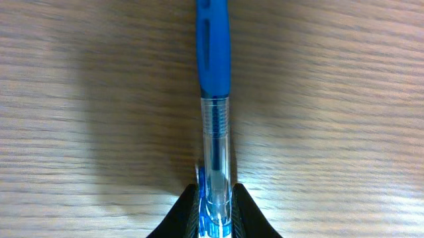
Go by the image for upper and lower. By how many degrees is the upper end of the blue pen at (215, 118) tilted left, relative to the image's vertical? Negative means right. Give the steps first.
Ends: upper (214, 0); lower (215, 237)
Result: 0
